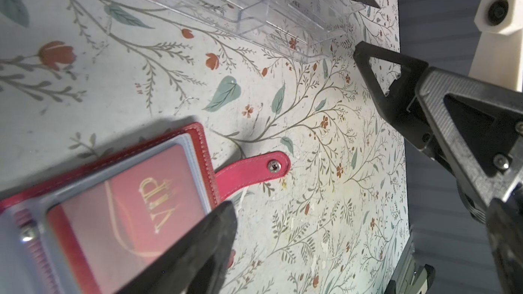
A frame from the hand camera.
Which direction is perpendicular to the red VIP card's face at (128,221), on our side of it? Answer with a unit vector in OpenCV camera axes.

[0.69, 0.08, -0.72]

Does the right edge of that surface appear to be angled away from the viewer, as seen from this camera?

yes

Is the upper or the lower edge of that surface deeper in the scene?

lower

